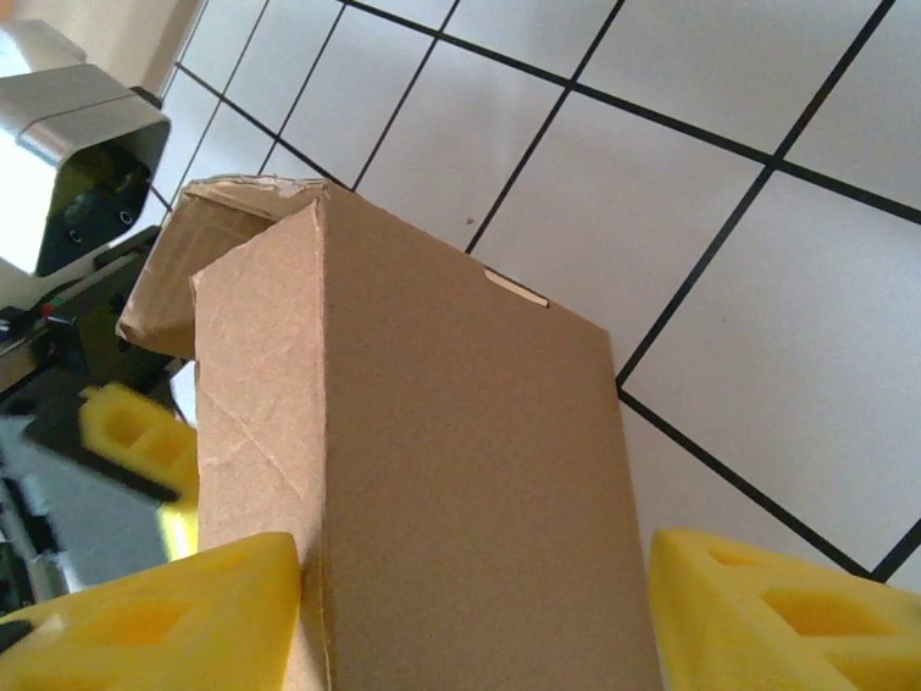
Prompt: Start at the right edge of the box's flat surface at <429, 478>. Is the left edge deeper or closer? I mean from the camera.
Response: Closer

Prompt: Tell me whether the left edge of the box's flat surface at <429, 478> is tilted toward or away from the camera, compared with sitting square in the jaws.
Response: Toward

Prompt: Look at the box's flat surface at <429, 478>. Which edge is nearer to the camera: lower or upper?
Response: Lower

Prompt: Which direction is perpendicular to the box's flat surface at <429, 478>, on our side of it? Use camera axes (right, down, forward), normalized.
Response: [0.80, -0.27, -0.53]

